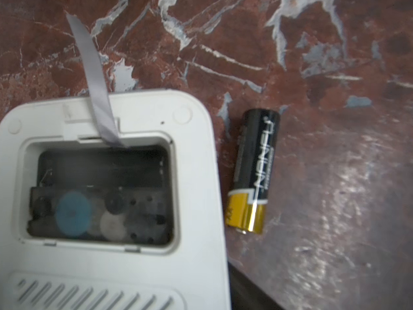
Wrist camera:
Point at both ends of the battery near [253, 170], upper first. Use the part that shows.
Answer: [263, 108] and [243, 231]
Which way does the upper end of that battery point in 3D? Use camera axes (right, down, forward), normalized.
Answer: [0.18, -0.96, 0.19]
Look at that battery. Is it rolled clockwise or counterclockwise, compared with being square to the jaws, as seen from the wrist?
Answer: Clockwise.
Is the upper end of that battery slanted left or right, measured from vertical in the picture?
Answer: Right.
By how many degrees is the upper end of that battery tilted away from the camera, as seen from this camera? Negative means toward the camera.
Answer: 10
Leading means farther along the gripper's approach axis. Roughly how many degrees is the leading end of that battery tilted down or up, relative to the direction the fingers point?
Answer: 55 degrees up.
